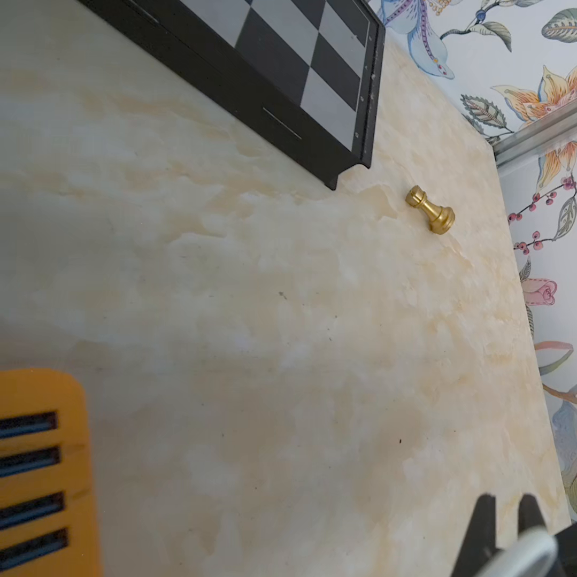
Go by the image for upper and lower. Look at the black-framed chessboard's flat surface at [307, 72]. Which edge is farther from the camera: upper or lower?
Upper.
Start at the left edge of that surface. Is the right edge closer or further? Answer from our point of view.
Further.
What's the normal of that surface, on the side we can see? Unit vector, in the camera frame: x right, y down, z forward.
[0.55, -0.31, -0.78]
